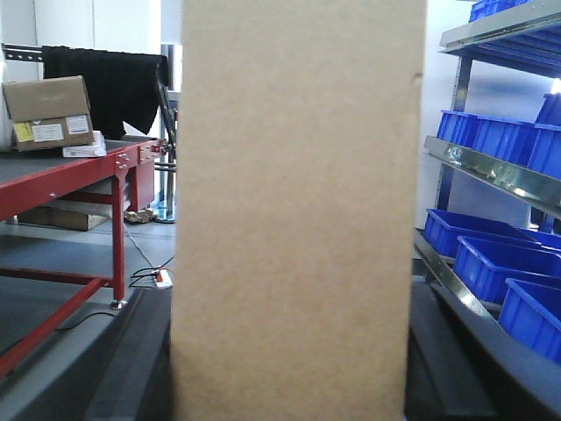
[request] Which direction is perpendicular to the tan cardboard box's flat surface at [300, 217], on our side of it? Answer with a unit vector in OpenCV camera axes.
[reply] x=-0.01, y=0.08, z=-1.00
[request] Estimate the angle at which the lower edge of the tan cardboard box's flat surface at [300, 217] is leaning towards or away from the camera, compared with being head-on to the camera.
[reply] 5° away from the camera
